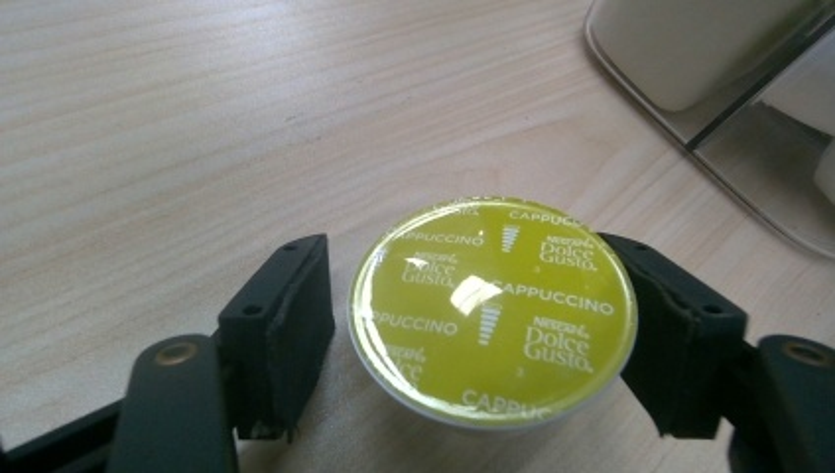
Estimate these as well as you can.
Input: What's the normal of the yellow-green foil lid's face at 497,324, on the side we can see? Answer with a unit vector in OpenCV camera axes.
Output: [-0.04, -0.65, -0.76]
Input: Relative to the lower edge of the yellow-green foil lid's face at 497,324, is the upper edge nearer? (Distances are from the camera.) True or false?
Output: false
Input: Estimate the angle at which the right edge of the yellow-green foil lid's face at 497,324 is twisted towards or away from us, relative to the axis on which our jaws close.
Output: 2 deg towards
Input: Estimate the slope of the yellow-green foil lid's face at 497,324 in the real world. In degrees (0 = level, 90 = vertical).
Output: 18 deg
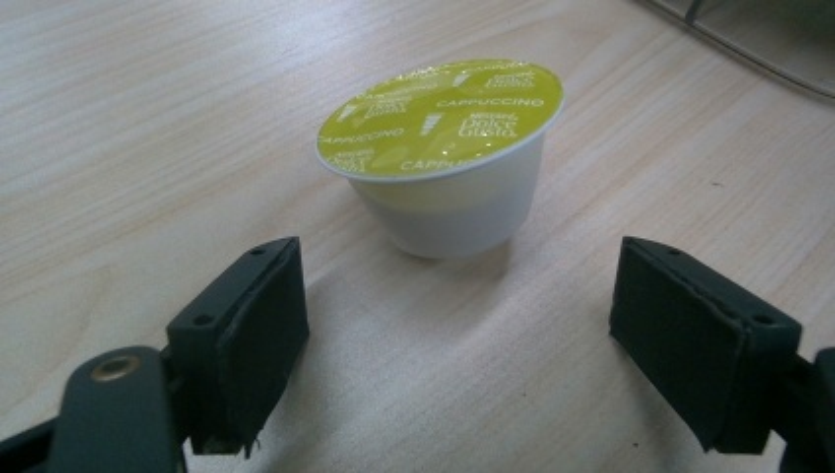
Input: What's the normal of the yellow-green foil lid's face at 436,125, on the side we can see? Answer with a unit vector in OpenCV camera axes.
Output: [-0.23, -0.68, -0.69]
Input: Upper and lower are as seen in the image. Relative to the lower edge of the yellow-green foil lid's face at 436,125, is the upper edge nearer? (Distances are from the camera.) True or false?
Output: false
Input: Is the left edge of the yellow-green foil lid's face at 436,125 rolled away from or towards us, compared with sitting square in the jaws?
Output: away
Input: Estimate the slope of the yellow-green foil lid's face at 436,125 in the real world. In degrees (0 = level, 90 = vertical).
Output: 20 deg
